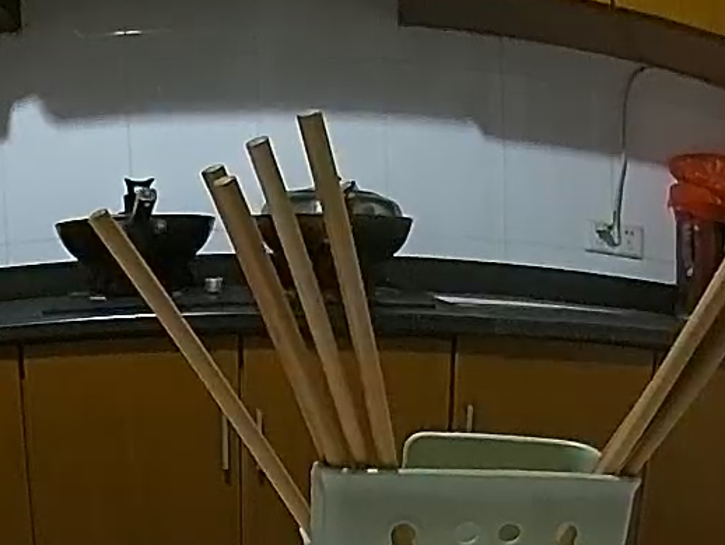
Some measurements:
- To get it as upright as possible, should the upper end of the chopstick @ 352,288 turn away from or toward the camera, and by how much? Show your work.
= Ends: upper 308,112; lower 388,466
Axis, lower to upper (right, down, forward): x=-0.17, y=-0.90, z=-0.41
Up: x=0.03, y=-1.00, z=0.00
Result: turn it 24° away from the camera
